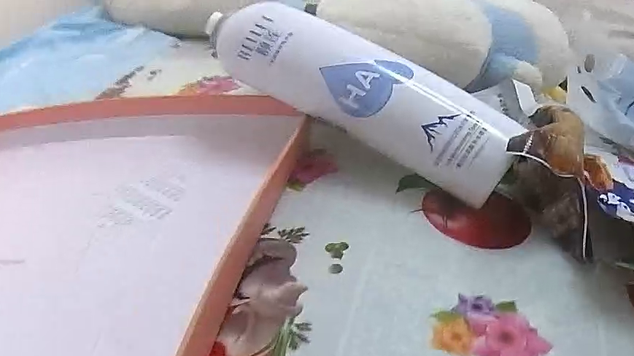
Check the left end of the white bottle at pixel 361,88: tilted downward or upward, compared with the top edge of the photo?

up

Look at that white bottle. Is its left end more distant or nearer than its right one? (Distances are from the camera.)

more distant

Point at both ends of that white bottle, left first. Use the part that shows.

208,22 and 508,173

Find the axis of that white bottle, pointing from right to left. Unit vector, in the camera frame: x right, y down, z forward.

x=-0.82, y=-0.49, z=0.30

